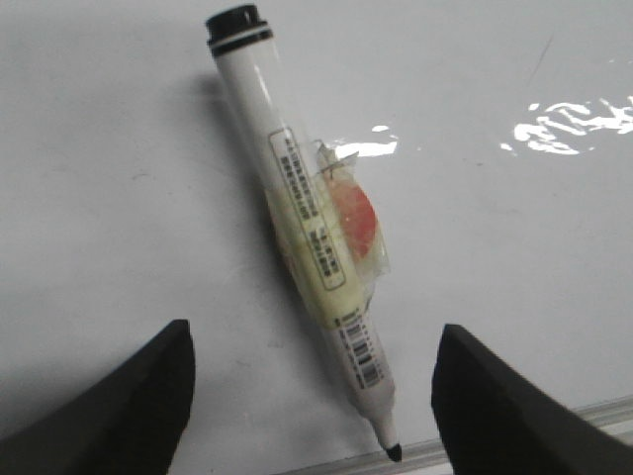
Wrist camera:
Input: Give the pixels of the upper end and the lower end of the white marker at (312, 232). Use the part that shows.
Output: (228, 10) and (397, 461)
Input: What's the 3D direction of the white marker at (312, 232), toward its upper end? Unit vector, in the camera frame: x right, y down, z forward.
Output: x=-0.33, y=-0.88, z=-0.36
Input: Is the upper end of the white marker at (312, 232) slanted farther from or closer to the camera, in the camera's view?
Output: Closer
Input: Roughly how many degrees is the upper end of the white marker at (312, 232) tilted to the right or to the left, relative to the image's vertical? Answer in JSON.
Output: {"direction": "left", "degrees": 20}
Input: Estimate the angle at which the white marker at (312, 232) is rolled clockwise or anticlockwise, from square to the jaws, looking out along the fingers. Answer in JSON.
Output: {"direction": "anticlockwise", "degrees": 21}
